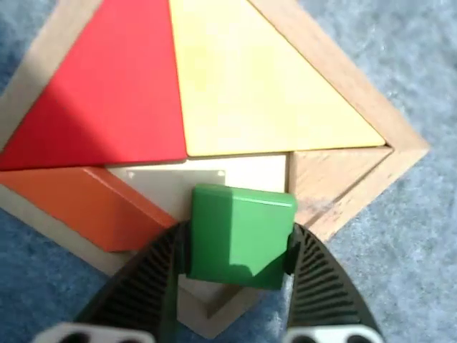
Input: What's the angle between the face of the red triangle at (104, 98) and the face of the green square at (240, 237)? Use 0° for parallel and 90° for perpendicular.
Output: 5 deg
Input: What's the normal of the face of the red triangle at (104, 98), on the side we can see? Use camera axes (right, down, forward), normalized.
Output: (-0.04, 0.32, -0.95)
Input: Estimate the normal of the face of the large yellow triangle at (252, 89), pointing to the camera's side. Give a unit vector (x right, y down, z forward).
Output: (-0.01, 0.33, -0.94)
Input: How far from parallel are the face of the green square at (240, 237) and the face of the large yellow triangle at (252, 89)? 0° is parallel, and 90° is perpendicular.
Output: 6 deg
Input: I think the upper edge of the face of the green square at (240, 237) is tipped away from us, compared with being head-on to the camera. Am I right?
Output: no
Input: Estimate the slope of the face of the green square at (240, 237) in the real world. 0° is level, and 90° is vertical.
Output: 7 deg
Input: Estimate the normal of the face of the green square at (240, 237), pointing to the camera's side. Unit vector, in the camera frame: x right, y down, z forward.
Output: (-0.09, 0.25, -0.96)
